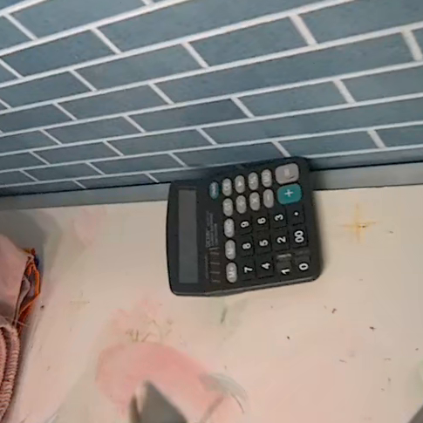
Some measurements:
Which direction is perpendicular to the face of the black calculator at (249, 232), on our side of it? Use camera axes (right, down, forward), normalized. x=-0.37, y=-0.36, z=-0.86
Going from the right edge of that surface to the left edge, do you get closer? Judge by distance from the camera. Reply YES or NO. NO
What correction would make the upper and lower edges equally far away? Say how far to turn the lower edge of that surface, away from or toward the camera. turn it 20 degrees away from the camera
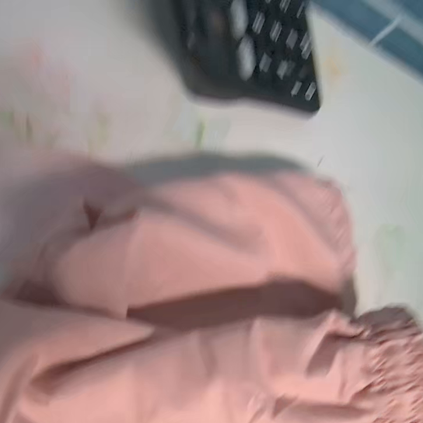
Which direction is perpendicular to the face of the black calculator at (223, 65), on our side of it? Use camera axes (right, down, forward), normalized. x=0.61, y=-0.30, z=-0.73
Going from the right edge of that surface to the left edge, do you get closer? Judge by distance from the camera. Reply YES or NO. YES
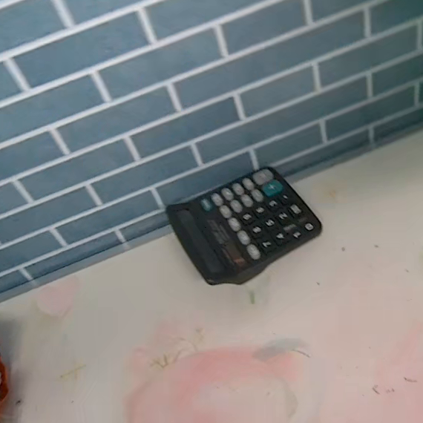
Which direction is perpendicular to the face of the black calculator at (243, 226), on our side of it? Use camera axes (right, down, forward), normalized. x=-0.16, y=-0.59, z=-0.79
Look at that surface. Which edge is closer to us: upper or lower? lower
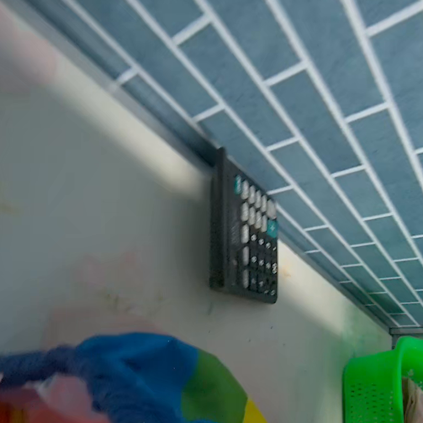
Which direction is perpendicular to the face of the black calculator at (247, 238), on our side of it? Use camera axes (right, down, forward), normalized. x=0.80, y=-0.14, z=-0.58
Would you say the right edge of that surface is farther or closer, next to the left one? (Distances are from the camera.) farther
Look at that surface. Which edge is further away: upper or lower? upper
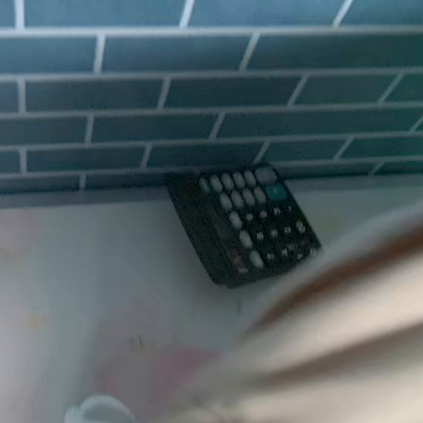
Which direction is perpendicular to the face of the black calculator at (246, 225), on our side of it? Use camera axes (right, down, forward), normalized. x=0.36, y=-0.52, z=-0.78
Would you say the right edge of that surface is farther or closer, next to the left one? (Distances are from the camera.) farther
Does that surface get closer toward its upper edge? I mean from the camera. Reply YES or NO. NO
